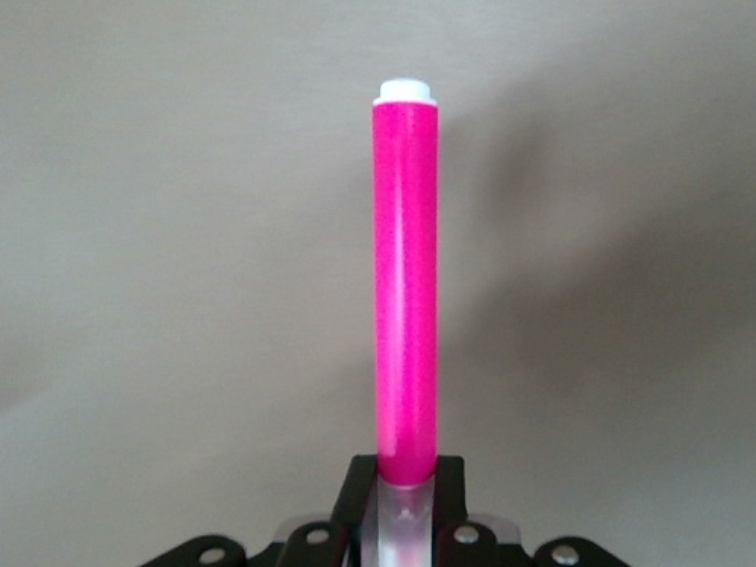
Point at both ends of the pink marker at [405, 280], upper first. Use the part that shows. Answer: [404, 79] and [407, 484]
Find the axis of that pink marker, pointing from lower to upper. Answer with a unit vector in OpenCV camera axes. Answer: x=-0.02, y=-0.98, z=-0.21
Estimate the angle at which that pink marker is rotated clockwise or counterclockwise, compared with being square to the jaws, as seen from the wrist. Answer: 1 deg CW
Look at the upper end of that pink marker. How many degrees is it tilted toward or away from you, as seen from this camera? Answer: 14 deg toward
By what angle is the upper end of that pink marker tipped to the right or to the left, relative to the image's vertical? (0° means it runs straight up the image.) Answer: 0 deg
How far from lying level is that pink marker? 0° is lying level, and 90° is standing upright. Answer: 9 deg
